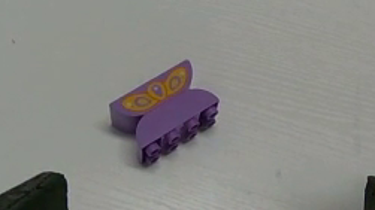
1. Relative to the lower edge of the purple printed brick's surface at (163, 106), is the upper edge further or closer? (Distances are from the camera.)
further
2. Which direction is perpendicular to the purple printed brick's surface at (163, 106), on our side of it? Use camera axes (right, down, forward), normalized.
x=0.07, y=-0.41, z=-0.91
